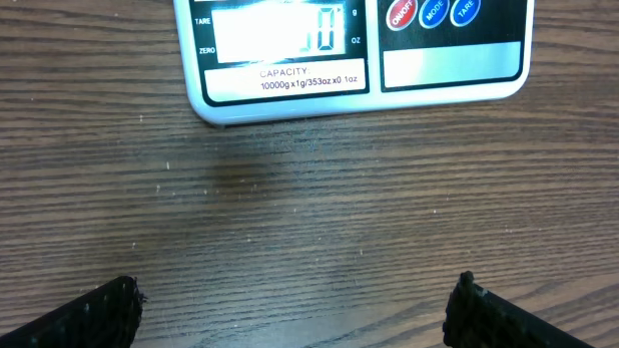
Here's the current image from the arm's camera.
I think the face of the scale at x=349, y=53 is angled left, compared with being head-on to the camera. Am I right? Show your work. Normal (right, down, forward): (0.19, 0.18, -0.97)
Result: no
